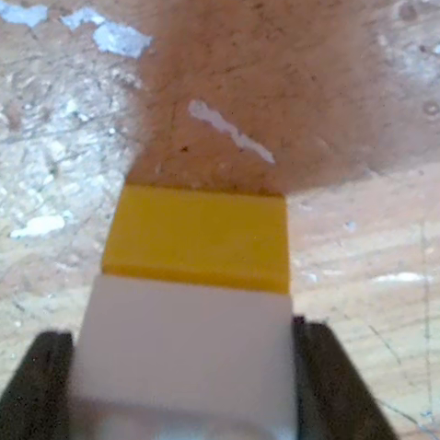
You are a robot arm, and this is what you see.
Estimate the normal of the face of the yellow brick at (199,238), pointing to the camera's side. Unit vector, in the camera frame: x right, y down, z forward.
[0.03, -0.75, -0.66]

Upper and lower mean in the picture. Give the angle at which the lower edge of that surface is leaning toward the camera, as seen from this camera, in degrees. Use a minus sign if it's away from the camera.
47

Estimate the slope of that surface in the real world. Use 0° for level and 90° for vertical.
89 deg

